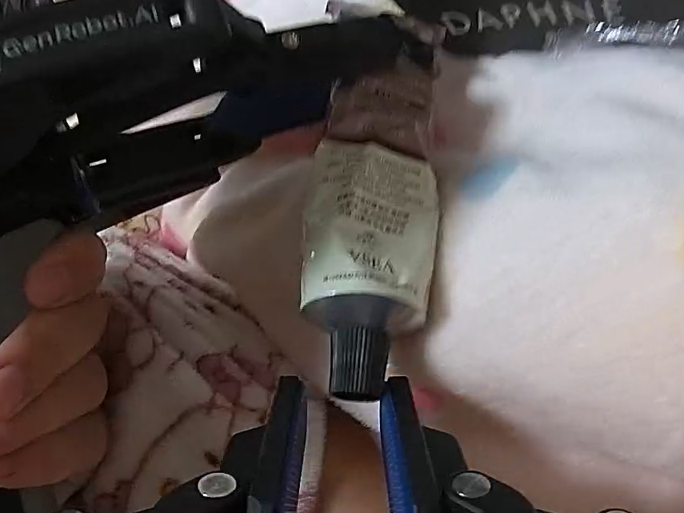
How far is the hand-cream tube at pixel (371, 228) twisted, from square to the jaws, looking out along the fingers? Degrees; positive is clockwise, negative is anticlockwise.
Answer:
6
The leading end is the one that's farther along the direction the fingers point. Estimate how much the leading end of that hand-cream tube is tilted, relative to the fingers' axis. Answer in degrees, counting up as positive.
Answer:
55
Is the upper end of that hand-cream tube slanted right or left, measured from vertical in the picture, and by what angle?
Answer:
right by 4 deg
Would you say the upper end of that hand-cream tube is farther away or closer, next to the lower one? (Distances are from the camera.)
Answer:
farther away
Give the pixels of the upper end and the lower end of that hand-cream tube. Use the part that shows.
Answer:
(382, 55) and (358, 401)
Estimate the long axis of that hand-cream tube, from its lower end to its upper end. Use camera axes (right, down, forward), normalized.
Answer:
x=0.08, y=-0.93, z=0.36
